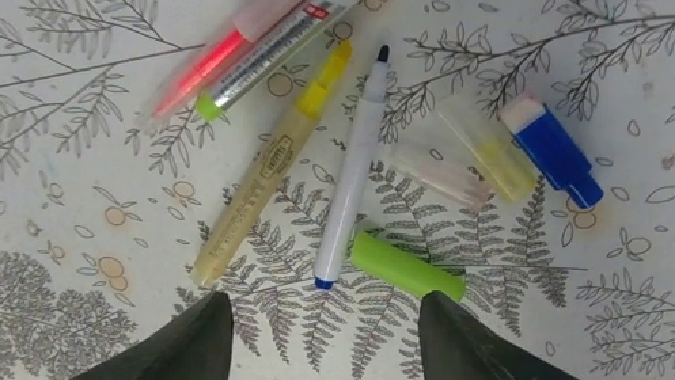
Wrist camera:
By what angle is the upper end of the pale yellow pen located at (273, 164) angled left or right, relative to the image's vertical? Right by 33°
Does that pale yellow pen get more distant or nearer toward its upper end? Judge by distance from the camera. Nearer
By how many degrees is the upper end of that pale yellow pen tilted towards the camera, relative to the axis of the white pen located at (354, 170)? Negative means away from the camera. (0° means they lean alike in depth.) 2
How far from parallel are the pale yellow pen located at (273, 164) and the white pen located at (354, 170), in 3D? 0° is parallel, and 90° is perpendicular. 20°
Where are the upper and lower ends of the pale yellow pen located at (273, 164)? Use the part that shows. (351, 43) and (196, 283)
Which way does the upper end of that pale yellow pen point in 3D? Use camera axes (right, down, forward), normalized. [0.55, -0.76, -0.35]
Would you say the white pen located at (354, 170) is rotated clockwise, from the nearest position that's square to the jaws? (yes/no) Yes
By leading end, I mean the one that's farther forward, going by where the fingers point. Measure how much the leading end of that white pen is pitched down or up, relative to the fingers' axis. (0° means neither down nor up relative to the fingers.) Up by 66°
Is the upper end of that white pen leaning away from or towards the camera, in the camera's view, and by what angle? Towards the camera by 20°
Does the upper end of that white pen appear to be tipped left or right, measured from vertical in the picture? Right
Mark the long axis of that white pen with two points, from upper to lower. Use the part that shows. (386, 46) and (323, 289)
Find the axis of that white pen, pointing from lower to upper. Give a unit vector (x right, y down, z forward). [0.23, -0.90, -0.36]
